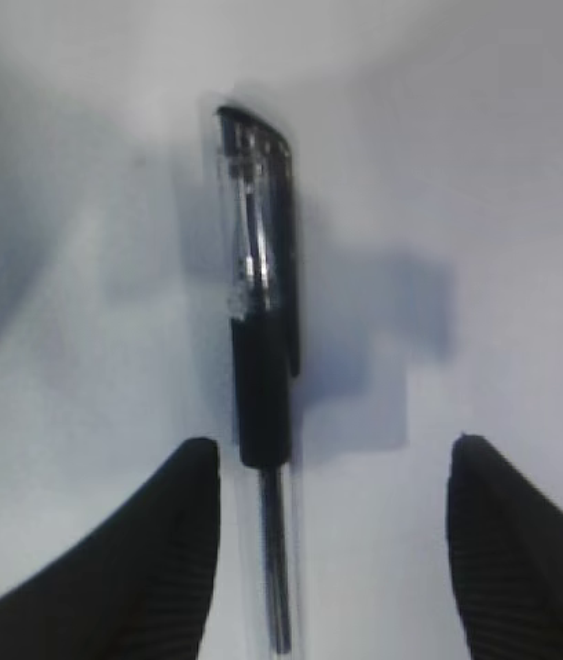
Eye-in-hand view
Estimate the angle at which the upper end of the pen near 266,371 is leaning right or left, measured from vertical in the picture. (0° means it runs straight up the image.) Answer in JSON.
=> {"direction": "left", "degrees": 2}
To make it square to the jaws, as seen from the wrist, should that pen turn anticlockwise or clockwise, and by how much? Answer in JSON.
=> {"turn": "clockwise", "degrees": 1}
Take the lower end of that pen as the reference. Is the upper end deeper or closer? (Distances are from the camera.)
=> Closer.
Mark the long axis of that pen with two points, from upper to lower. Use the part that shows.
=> 256,106 and 277,659
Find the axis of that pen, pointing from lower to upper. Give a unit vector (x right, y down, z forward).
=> (-0.03, -0.94, -0.33)
